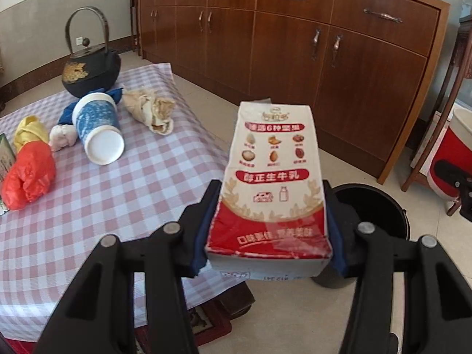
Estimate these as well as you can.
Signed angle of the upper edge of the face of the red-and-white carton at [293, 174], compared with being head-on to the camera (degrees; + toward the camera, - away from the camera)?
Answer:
-39
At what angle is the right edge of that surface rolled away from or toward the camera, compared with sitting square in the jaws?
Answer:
Toward by 2 degrees.
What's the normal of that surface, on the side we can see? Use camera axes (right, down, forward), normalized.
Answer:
x=-0.12, y=-0.61, z=-0.78
